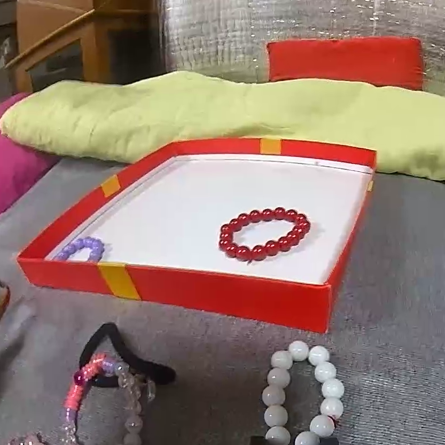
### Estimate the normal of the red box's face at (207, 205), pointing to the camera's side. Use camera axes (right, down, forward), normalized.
x=-0.15, y=-0.87, z=-0.46

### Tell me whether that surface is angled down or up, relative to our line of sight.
up

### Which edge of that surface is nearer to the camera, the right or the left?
right

